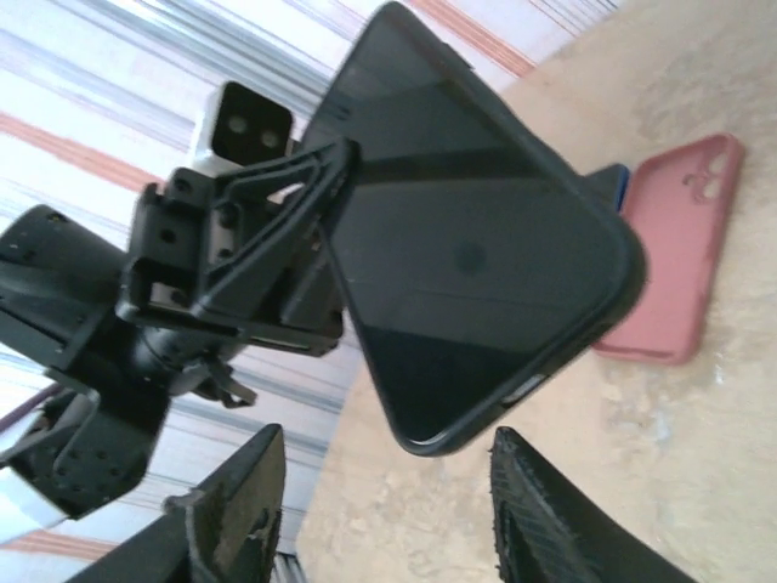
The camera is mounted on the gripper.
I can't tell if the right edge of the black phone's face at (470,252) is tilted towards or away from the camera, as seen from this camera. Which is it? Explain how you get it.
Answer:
Normal (right, down, forward): [-0.75, -0.21, -0.63]
Result: Towards
